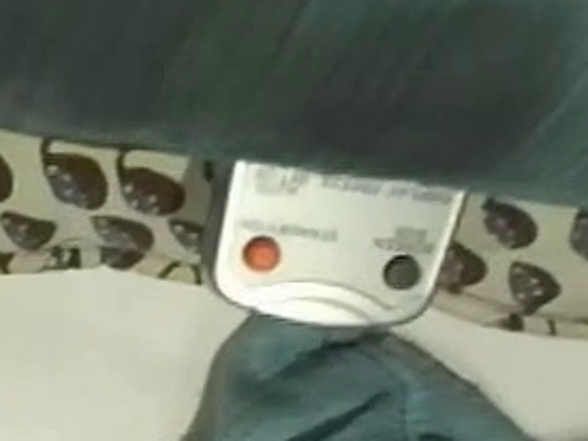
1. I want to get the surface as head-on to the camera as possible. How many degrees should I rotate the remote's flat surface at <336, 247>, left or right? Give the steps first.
Normal (right, down, forward): [0.28, 0.33, -0.90]
Result: Turn it left by 19°
